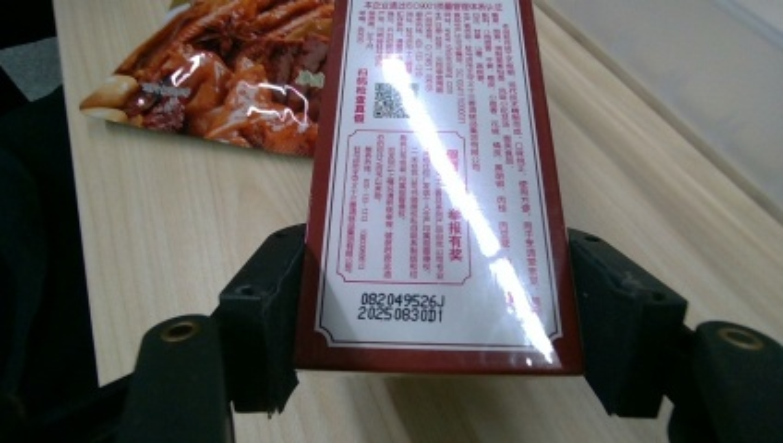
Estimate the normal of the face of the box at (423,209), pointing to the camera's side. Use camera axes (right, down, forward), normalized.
(-0.01, -0.41, -0.91)
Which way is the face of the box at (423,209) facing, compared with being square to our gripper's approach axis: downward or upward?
upward
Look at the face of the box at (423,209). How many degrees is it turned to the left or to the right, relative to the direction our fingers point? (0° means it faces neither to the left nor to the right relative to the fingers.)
1 deg to the left
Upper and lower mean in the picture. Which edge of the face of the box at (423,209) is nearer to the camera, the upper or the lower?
the lower edge
